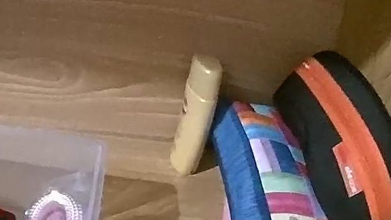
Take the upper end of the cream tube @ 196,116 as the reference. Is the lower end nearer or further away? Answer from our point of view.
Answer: Further away.
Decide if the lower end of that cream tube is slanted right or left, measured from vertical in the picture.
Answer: Left.
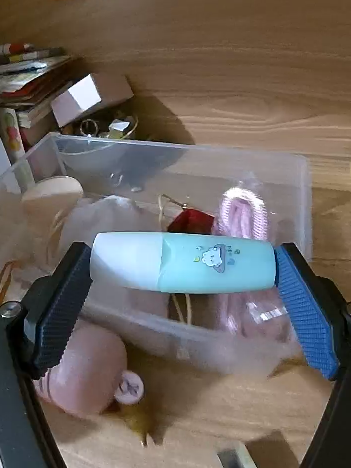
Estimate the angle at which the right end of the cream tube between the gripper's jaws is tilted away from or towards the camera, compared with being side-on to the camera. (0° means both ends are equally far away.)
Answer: 0 deg.
